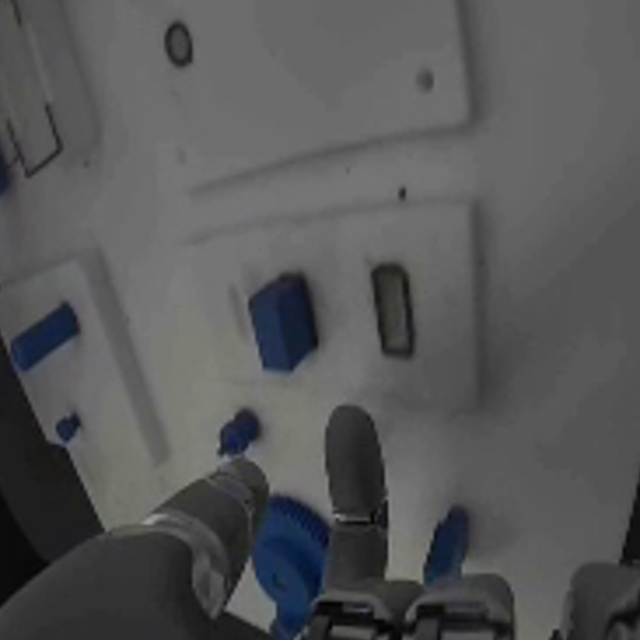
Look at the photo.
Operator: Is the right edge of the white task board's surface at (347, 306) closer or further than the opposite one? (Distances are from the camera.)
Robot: closer
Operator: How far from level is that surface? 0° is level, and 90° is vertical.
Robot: 1°
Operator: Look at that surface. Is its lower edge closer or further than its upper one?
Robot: further
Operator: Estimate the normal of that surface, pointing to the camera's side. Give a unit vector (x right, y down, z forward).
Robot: [-0.52, 0.43, -0.74]
